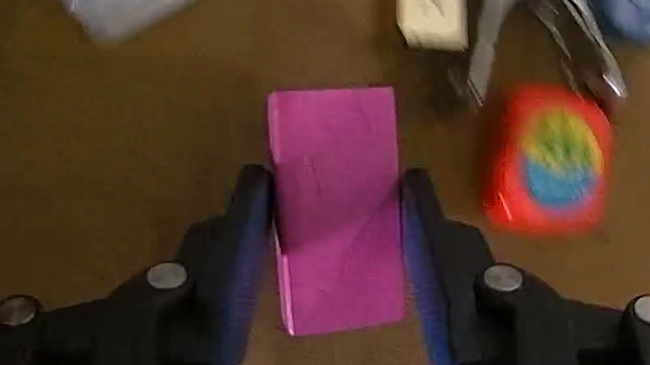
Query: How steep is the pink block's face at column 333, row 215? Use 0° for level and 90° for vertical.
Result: 6 degrees
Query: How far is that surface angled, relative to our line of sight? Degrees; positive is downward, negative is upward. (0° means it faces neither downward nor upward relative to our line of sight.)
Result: 10
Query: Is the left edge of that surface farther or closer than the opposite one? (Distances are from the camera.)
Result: closer
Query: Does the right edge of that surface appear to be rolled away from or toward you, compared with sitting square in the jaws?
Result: away
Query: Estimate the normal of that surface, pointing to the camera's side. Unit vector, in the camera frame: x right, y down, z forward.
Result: (0.14, 0.12, -0.98)
